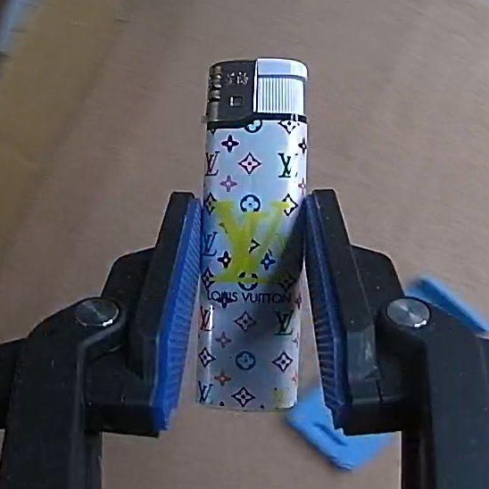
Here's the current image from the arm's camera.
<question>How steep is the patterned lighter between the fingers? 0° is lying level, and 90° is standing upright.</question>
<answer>17 deg</answer>
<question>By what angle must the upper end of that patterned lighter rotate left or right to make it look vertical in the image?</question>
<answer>turn it left by 2 deg</answer>
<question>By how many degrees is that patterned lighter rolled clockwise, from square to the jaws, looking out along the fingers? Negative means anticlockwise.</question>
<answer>2</answer>
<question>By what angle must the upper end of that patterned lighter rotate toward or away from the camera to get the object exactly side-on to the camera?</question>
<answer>turn it away from the camera by 6 deg</answer>
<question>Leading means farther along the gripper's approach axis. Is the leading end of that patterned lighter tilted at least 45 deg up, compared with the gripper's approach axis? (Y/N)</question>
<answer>Y</answer>
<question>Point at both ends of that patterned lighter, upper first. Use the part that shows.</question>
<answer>(260, 59) and (249, 409)</answer>
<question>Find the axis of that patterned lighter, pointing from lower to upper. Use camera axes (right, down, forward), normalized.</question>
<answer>[0.03, -0.99, -0.11]</answer>
